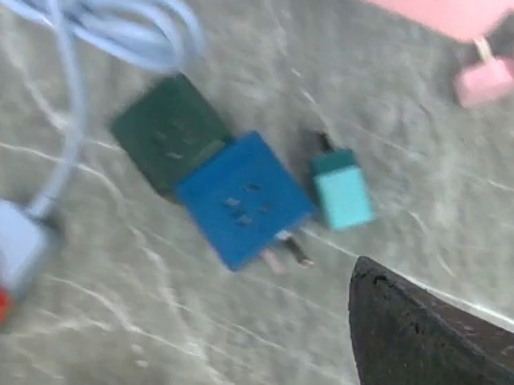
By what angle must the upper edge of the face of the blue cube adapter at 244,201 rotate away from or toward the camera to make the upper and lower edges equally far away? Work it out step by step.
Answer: Normal (right, down, forward): (-0.08, -0.15, -0.99)
Result: turn it 8° toward the camera
